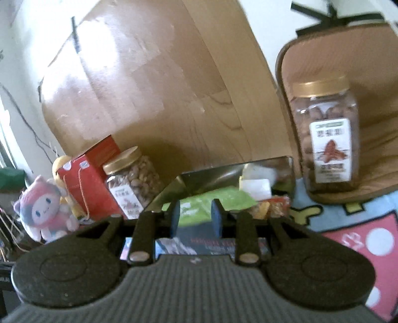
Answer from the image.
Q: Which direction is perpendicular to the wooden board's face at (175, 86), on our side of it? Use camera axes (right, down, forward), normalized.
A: [-0.32, 0.54, -0.78]
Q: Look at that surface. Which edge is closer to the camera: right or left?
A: Right
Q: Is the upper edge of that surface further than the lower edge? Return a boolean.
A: False
